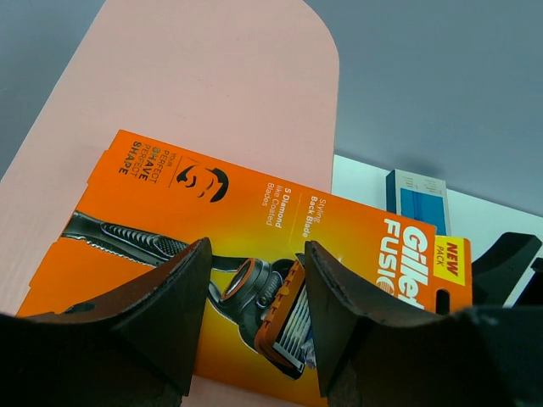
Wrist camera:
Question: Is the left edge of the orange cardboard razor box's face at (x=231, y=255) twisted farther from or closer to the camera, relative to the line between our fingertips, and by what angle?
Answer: closer to the camera by 11 degrees

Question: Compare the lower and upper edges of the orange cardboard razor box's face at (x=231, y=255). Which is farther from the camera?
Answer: the upper edge

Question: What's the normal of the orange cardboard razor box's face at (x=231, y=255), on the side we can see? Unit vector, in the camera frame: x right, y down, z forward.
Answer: [0.19, -0.37, -0.91]

